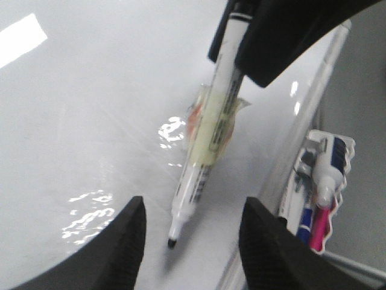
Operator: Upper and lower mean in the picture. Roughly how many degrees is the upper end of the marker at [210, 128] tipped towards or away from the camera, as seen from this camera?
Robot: 18° towards
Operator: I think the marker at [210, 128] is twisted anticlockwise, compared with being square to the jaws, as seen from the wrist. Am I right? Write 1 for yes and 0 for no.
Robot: 0
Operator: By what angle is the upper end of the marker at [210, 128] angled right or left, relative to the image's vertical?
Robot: 17° right
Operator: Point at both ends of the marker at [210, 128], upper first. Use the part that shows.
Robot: [249, 3] and [172, 248]
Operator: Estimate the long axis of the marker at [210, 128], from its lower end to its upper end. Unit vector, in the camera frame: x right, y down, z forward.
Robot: [0.27, -0.91, -0.32]
